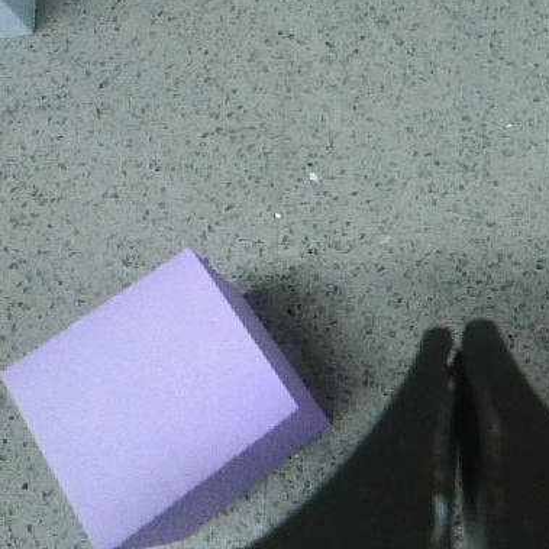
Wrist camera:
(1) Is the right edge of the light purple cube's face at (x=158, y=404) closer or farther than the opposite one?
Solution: Closer.
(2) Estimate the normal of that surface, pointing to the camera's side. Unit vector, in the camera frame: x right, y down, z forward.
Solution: x=-0.21, y=-0.25, z=-0.95
